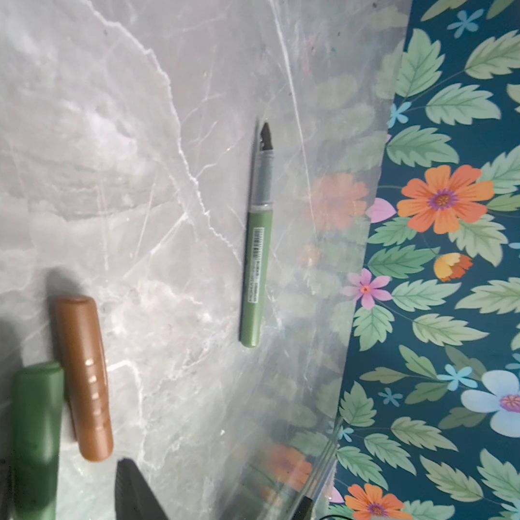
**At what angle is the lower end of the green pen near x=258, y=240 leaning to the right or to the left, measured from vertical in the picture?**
To the left by 5°.

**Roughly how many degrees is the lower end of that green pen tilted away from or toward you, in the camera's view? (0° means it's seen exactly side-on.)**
Away from me by 9°.

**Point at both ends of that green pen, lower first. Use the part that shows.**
x=249, y=347 and x=267, y=122

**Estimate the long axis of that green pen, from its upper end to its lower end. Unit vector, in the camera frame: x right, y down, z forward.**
[-0.05, 0.98, 0.19]

